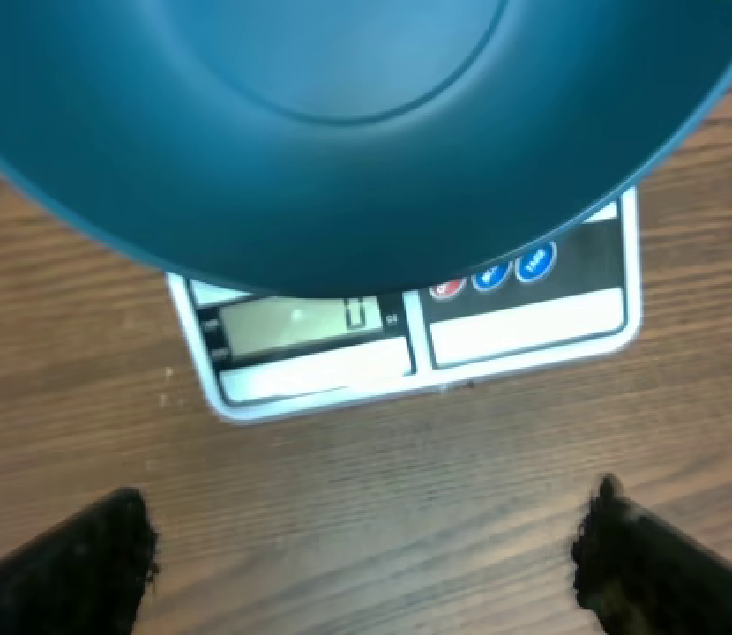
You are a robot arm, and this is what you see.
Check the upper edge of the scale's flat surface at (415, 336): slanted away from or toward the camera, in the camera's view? Toward
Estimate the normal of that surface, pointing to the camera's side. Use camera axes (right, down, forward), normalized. [0.00, 0.33, -0.94]
